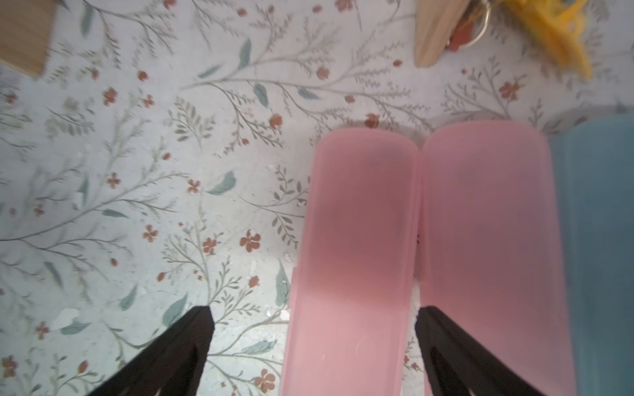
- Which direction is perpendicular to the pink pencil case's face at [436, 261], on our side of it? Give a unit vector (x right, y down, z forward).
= [-0.17, -0.11, -0.98]
